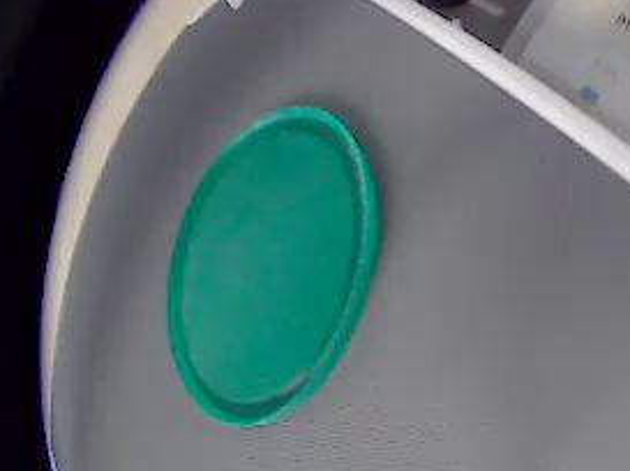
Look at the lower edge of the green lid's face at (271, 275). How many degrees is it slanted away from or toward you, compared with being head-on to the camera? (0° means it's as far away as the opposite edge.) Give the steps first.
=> Normal (right, down, forward): [-0.49, -0.28, -0.83]
Result: 15 degrees toward me.
